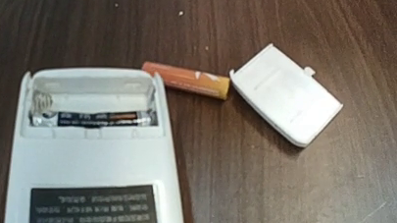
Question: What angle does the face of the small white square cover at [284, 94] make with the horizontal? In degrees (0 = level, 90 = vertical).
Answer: 3°

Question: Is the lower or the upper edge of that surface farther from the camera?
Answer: Upper

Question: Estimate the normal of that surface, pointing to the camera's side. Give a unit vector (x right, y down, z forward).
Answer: x=0.02, y=-0.51, z=-0.86

